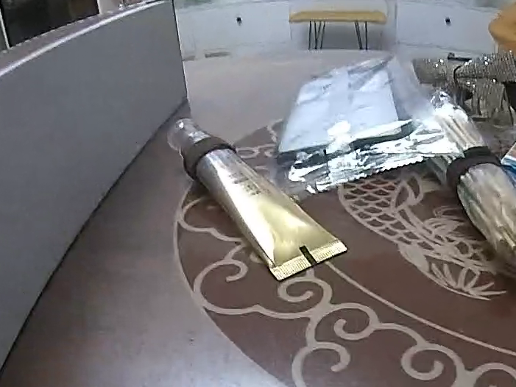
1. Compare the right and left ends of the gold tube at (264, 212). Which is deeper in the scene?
The left end.
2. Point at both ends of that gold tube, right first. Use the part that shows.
(323, 272) and (204, 154)
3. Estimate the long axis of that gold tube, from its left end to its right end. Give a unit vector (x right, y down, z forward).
[0.54, 0.54, -0.64]
